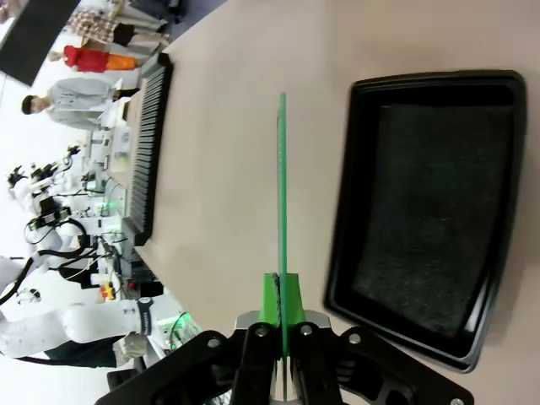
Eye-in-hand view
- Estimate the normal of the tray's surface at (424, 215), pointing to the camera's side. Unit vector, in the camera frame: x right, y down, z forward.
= (-0.78, -0.05, -0.62)
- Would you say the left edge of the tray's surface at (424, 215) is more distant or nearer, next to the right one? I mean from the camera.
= more distant
